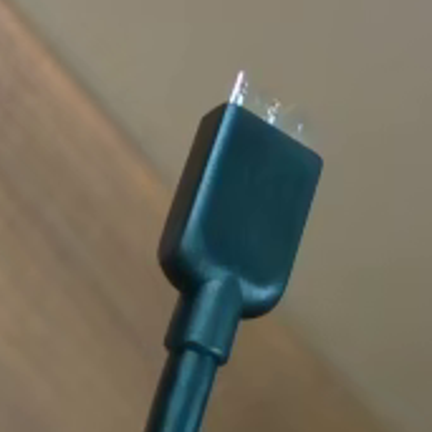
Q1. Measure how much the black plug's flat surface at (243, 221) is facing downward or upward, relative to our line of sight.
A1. Upward by 12°

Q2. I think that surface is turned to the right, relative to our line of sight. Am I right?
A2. Yes

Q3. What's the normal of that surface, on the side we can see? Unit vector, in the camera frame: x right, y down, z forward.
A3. (0.33, -0.20, -0.92)

